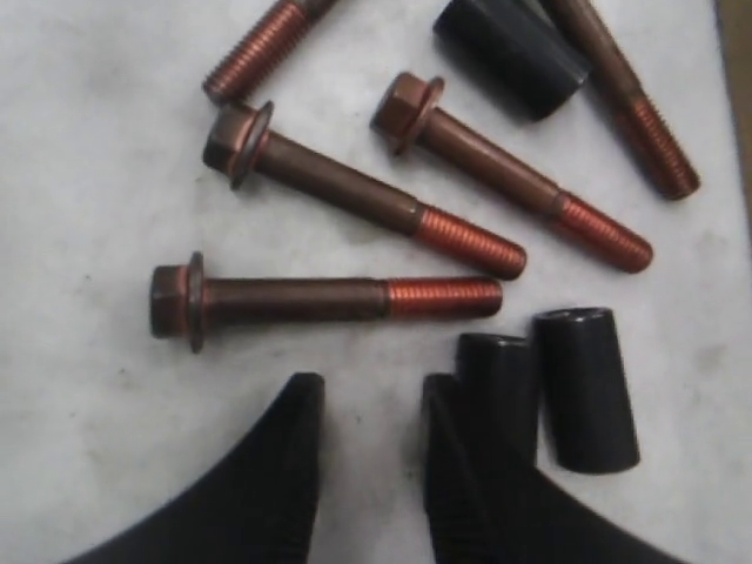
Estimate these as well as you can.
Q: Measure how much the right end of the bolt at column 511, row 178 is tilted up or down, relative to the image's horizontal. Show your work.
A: Ends: right column 647, row 267; left column 385, row 94
Result: 33 degrees down.
